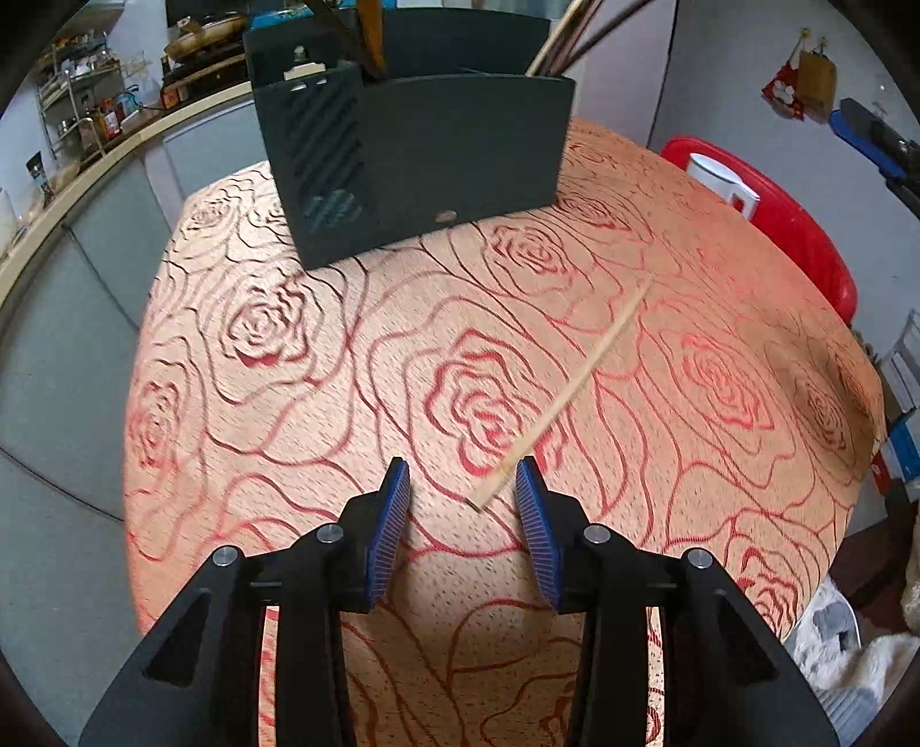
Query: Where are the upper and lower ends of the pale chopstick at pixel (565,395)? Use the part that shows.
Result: (650,278) and (471,506)
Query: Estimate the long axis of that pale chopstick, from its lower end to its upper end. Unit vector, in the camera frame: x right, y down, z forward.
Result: [0.66, -0.61, 0.44]
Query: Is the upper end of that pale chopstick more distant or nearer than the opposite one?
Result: More distant
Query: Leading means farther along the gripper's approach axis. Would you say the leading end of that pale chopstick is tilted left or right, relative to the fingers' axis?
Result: Right
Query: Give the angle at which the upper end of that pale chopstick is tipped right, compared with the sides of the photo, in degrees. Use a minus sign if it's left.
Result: 38
